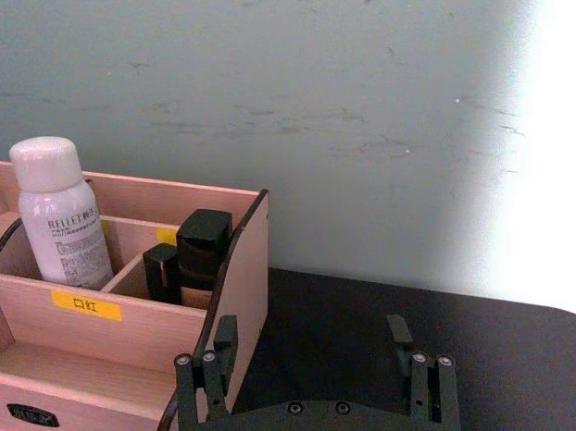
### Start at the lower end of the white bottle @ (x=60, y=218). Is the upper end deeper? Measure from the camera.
No

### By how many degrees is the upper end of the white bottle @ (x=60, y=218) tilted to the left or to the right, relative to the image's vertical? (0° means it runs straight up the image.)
17 degrees left

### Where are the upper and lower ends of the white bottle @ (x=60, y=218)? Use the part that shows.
(x=35, y=137) and (x=84, y=294)

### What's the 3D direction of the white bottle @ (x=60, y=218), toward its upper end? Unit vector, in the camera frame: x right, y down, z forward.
(-0.04, -0.92, -0.40)

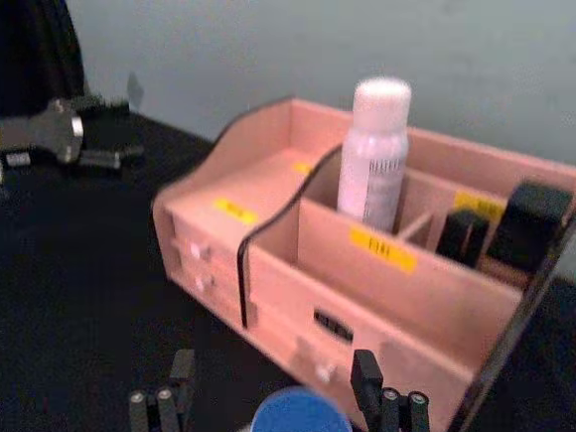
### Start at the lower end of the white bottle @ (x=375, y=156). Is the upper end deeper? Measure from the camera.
No

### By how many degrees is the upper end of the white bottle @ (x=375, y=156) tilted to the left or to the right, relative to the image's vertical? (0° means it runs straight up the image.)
10 degrees right

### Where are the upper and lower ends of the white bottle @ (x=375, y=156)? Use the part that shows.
(x=388, y=78) and (x=363, y=228)

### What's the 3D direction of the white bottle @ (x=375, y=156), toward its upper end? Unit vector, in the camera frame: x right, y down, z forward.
(0.05, -0.89, -0.44)

